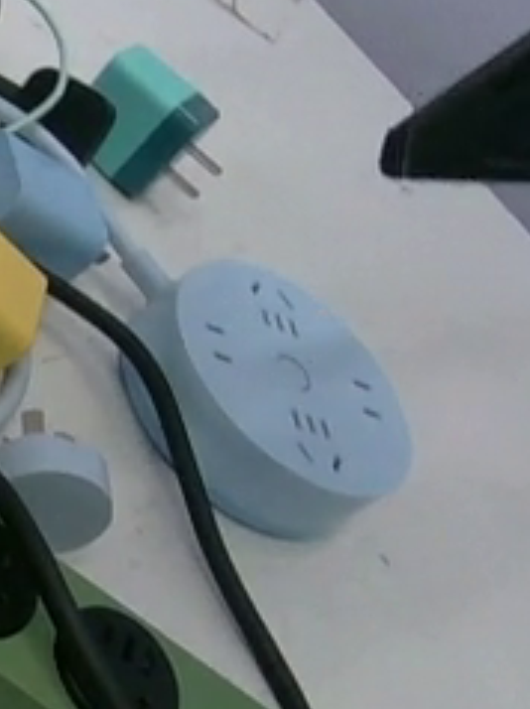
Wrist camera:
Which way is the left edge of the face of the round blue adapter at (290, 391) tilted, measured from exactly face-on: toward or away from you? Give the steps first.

Normal (right, down, forward): (0.66, -0.59, -0.47)
Result: Toward me.

